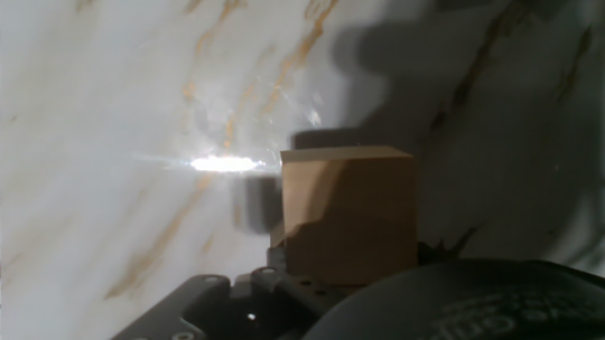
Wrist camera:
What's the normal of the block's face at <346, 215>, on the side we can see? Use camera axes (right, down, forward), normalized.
x=0.04, y=0.13, z=-0.99
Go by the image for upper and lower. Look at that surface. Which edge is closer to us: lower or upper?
The upper edge.
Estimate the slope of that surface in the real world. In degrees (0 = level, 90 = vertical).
1 degree.
